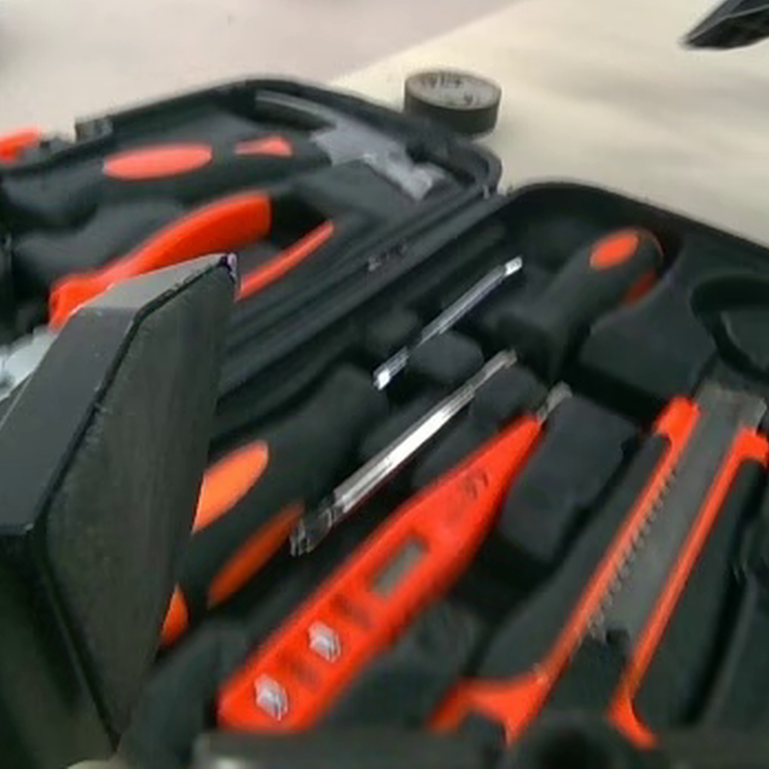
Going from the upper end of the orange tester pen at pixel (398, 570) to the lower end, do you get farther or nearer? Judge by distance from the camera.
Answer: nearer
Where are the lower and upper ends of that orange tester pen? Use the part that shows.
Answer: (235, 739) and (541, 422)
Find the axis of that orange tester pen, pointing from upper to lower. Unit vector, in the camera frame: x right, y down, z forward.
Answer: (-0.61, 0.46, -0.65)
